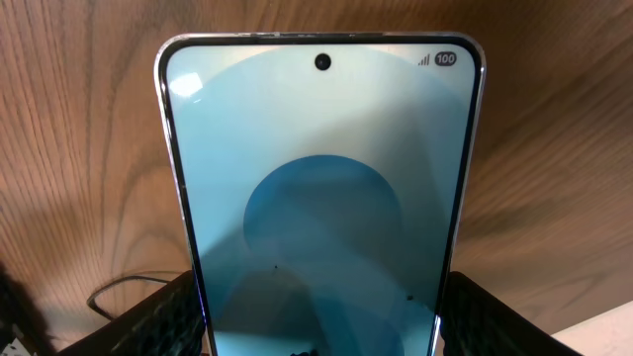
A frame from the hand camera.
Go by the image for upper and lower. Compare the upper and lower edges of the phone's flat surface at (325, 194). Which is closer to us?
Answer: The upper edge
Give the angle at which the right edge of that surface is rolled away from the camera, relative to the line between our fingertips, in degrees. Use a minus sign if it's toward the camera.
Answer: 2
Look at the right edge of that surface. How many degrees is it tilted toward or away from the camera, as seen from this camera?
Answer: 4 degrees away from the camera
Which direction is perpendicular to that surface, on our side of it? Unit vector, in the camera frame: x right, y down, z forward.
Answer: x=0.03, y=0.36, z=-0.93
